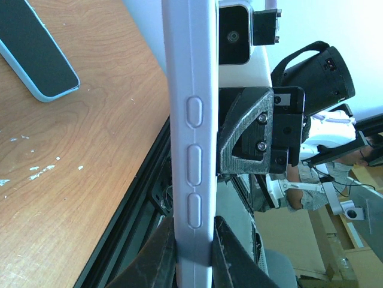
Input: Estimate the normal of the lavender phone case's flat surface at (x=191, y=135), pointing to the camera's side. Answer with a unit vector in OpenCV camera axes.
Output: (-0.09, 0.34, -0.94)
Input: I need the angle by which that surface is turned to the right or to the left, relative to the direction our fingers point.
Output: 5° left.
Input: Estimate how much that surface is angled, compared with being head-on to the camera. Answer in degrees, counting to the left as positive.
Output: 6
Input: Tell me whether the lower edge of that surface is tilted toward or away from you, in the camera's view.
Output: Away.
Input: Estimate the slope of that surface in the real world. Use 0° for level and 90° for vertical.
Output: 81°.
